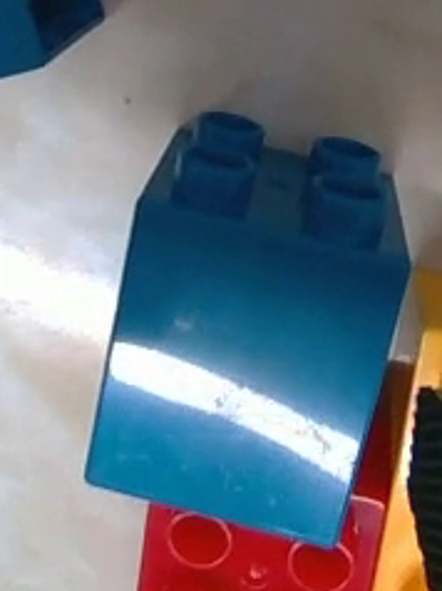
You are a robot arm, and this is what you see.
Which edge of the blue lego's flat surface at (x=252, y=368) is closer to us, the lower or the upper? upper
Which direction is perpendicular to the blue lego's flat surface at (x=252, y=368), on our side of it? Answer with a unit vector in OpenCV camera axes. (-0.10, 0.43, -0.90)
